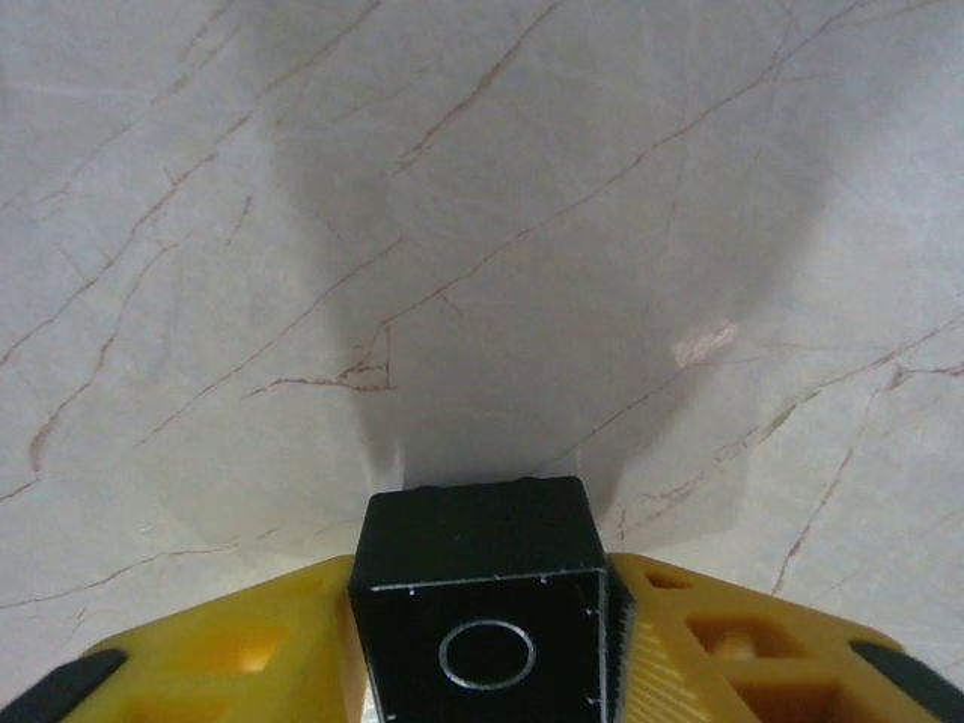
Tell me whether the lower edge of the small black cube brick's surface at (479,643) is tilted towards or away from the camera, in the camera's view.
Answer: away
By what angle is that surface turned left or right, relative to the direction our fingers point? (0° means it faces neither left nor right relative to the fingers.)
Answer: 1° right
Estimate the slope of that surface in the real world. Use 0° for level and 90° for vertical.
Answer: 5°
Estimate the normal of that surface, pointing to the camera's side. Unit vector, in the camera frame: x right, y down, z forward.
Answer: [0.02, 0.29, -0.96]
